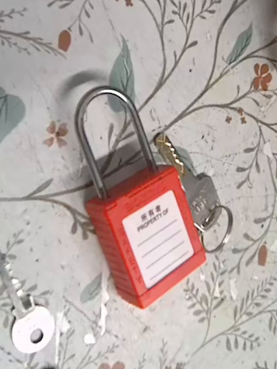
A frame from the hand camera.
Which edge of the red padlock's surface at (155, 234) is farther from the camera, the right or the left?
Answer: Right.
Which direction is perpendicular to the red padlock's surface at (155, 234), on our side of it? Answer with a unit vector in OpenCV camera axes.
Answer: x=0.50, y=0.05, z=-0.86
